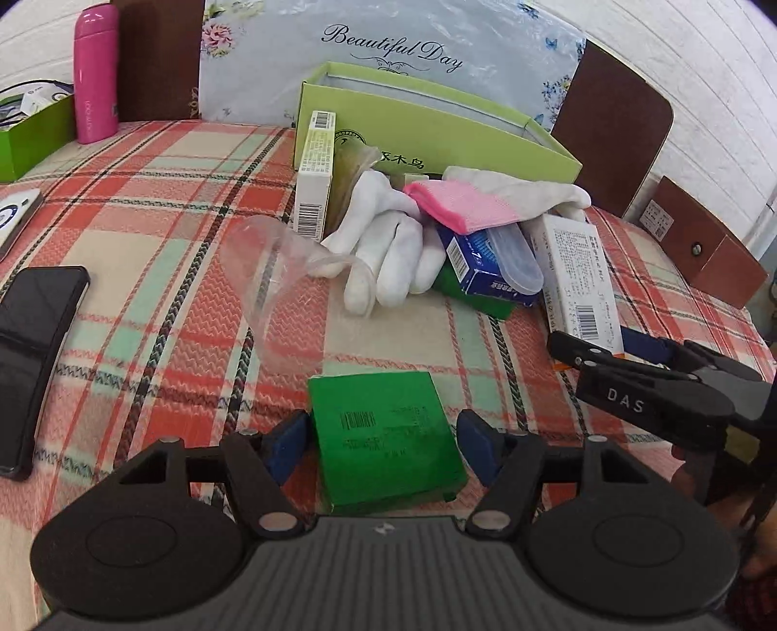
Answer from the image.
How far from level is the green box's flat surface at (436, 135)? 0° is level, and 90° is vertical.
89 degrees
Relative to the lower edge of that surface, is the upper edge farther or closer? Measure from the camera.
Closer
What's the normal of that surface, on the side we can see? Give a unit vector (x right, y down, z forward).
[0.01, 0.75, -0.66]
